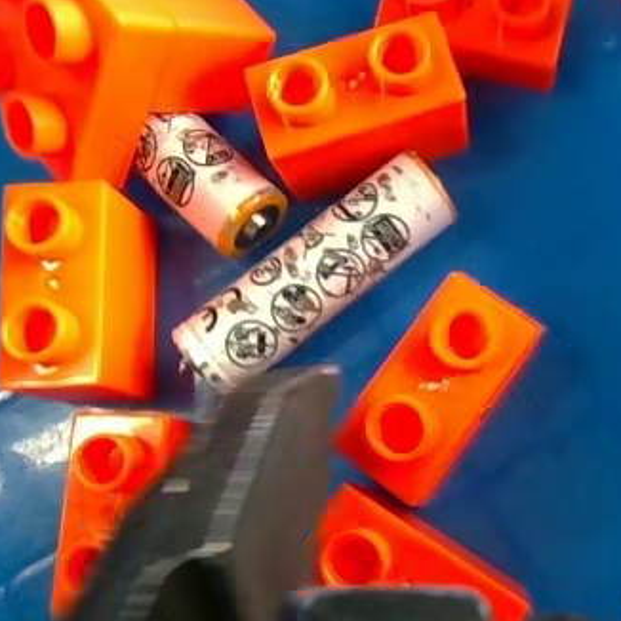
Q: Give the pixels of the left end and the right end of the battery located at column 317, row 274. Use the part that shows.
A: column 194, row 370 and column 438, row 180
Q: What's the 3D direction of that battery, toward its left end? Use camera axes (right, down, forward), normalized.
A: [-0.78, 0.63, -0.02]
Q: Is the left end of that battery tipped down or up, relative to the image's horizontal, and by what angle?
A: down by 38°
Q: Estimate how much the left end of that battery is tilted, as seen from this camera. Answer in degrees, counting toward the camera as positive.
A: 3
